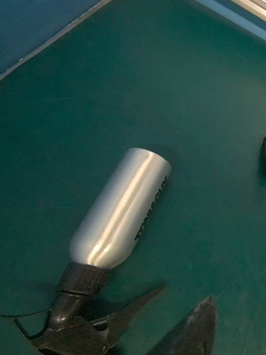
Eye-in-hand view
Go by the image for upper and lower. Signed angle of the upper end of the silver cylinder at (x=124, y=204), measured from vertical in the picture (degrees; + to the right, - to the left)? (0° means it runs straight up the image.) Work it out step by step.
Ends: upper (x=151, y=151); lower (x=95, y=266)
Result: 26

